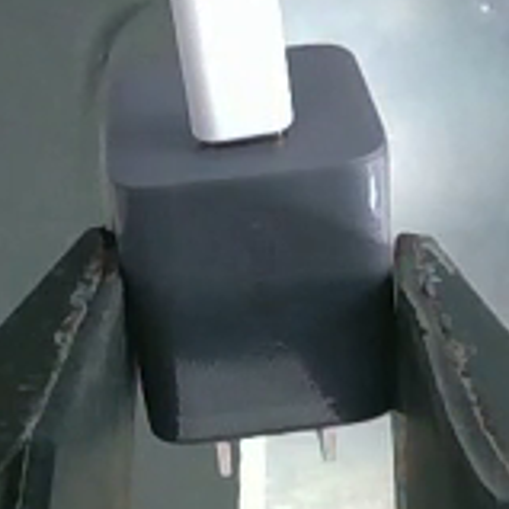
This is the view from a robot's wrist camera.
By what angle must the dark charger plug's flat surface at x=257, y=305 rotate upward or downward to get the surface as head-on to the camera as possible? turn it 38° up
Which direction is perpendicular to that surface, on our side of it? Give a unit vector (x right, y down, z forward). x=0.08, y=0.58, z=-0.81
